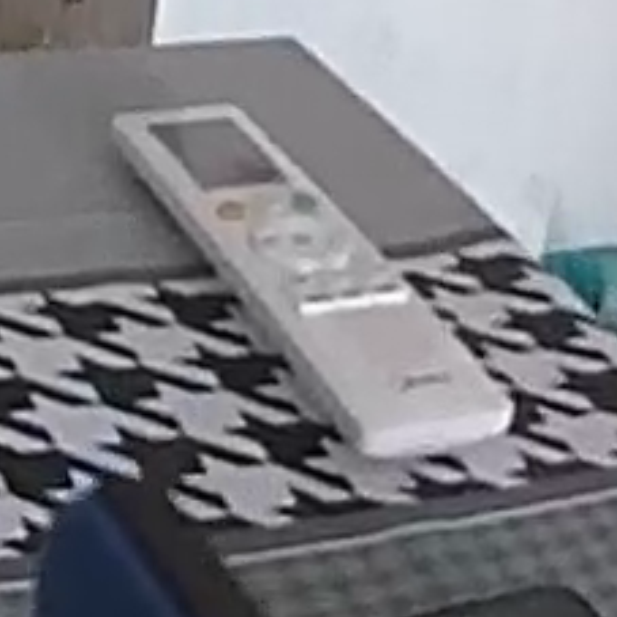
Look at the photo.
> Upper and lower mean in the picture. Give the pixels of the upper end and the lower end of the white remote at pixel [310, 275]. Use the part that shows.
[137, 93] and [475, 462]
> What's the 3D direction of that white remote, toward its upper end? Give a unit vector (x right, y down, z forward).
(-0.48, -0.51, 0.72)
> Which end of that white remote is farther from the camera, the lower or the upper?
upper
